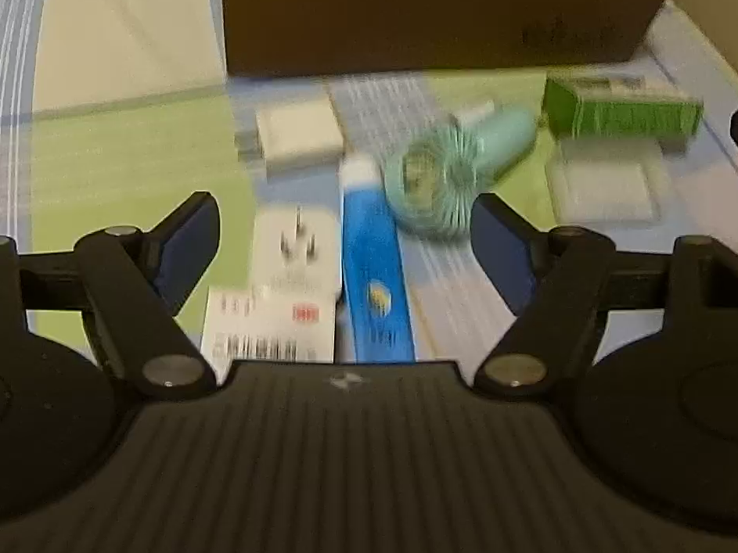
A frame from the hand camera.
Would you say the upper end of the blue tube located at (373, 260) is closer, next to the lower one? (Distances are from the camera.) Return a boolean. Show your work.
Ends: upper (359, 153); lower (386, 365)
Axis, lower to upper (right, down, forward): (-0.12, -0.96, 0.25)
Result: False
